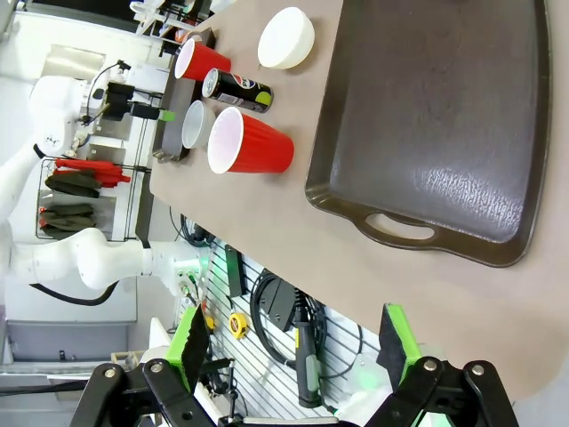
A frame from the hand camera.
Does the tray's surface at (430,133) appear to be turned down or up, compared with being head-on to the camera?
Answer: Up.
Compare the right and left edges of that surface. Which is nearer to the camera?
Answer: Right.
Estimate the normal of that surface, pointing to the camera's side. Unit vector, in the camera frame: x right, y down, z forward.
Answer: (-0.77, -0.07, -0.64)
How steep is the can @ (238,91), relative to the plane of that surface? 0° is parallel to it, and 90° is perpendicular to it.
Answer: 90°.
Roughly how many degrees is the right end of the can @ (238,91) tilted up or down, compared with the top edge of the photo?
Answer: 18° down.
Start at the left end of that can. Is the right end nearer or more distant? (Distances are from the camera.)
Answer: More distant.
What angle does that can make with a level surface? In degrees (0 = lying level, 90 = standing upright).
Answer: 89°.
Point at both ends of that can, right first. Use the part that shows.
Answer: (271,102) and (204,81)
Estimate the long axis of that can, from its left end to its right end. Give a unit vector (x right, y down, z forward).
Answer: (0.76, 0.07, 0.64)
